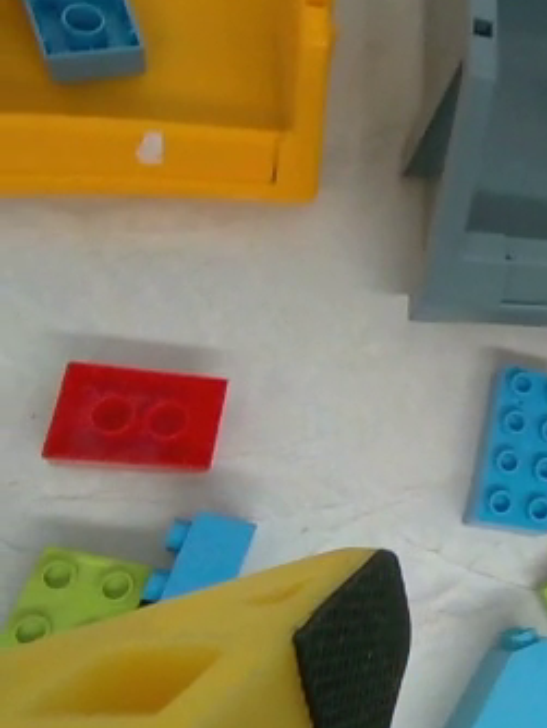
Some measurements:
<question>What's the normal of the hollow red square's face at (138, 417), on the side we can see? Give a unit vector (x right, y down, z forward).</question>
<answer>x=0.07, y=-0.15, z=-0.99</answer>
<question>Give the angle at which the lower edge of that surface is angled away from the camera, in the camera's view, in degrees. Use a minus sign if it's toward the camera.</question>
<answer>-6</answer>
